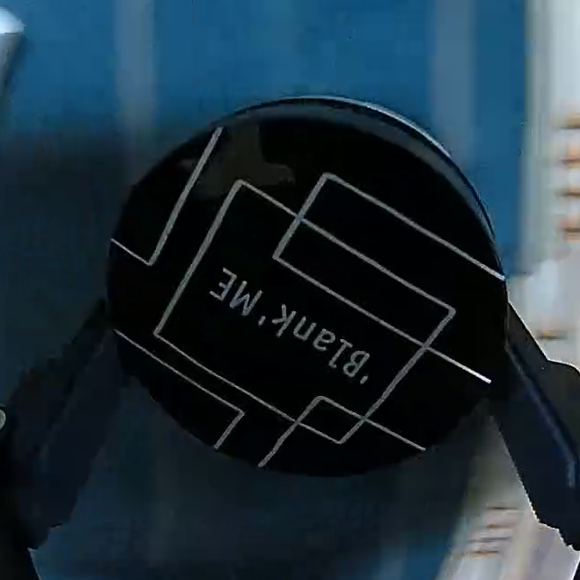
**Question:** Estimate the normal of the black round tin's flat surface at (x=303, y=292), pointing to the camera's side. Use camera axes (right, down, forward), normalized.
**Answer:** (-0.11, 0.43, -0.89)

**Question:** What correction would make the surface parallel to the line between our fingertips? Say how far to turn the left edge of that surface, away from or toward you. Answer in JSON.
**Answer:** {"turn": "toward", "degrees": 5}

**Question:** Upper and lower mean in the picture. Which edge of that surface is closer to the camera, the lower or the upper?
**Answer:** the upper edge

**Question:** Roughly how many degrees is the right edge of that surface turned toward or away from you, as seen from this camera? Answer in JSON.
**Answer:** {"direction": "toward", "degrees": 5}

